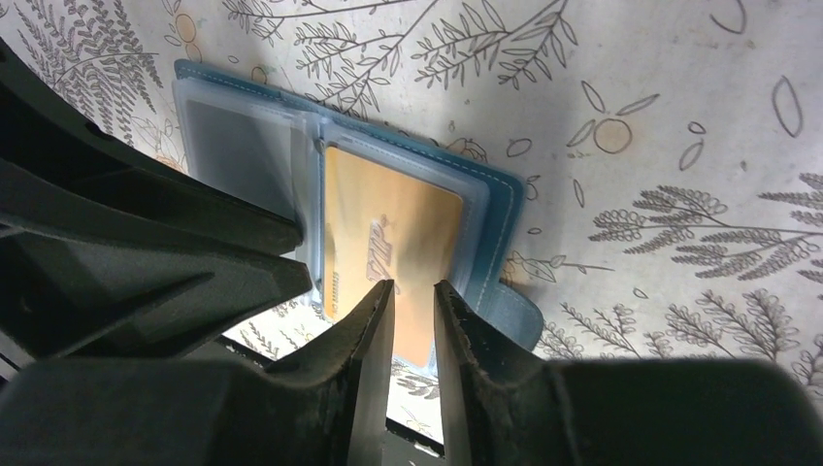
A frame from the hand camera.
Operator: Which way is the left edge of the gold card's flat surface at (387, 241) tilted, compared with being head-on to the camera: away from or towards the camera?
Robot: away
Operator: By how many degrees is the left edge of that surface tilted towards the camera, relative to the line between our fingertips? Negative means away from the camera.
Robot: -28
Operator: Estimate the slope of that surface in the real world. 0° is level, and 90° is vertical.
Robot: 3 degrees
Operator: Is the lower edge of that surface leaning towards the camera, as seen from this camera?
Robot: no
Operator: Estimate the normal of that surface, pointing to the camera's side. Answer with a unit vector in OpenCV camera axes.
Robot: x=-0.48, y=0.41, z=-0.77
